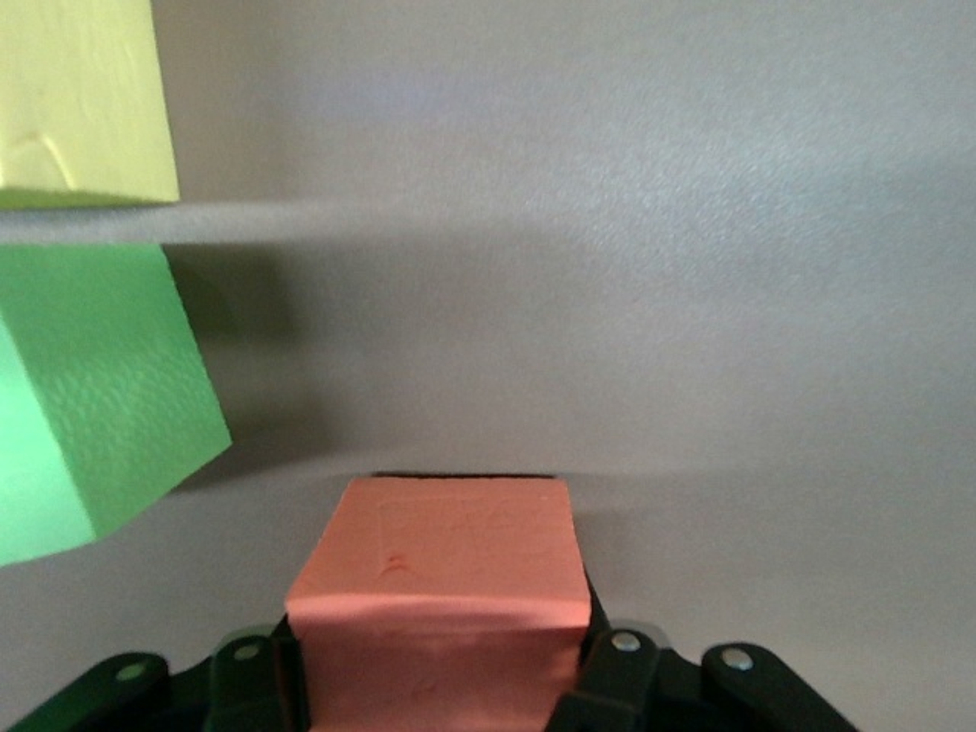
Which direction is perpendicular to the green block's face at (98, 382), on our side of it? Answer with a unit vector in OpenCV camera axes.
x=0.97, y=-0.23, z=-0.06
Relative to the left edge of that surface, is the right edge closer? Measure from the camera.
No.
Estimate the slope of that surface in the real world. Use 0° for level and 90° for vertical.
90°.
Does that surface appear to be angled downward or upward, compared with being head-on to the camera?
Up.
